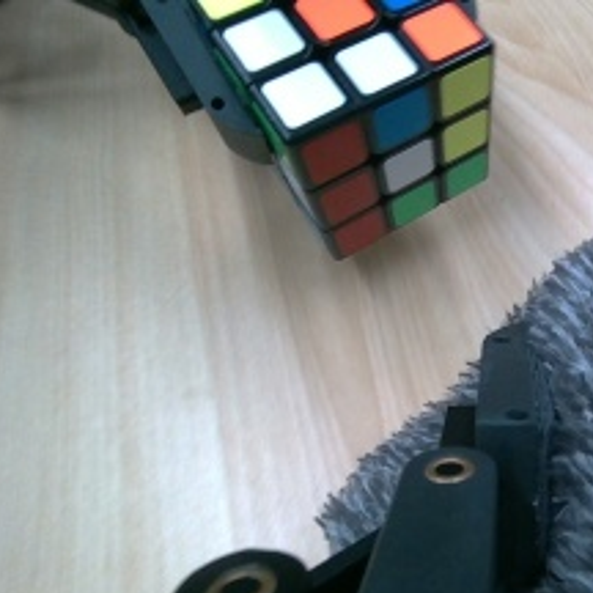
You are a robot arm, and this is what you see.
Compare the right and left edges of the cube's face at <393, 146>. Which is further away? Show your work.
Normal (right, down, forward): x=0.45, y=0.71, z=-0.54
Result: Right.
